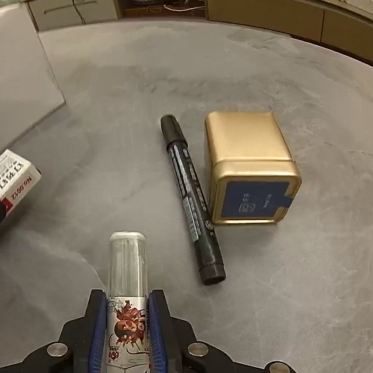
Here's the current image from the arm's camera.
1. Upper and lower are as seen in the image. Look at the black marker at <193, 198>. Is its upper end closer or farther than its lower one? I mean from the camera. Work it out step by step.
Ends: upper <166, 115>; lower <214, 284>
Axis, lower to upper (right, down, forward): [-0.21, -0.77, 0.60]
Result: Farther.
